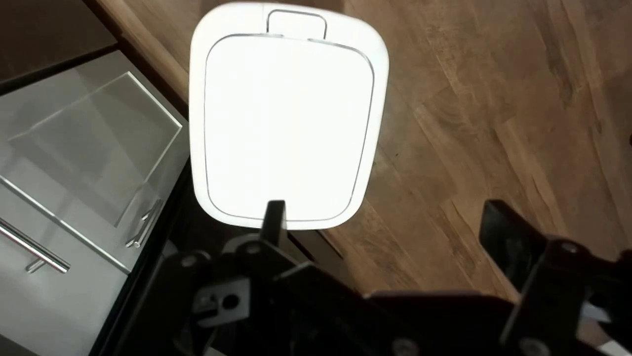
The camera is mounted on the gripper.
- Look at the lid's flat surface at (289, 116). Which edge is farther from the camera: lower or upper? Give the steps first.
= Normal (right, down, forward): (0.09, 0.45, -0.89)
Result: The lower edge
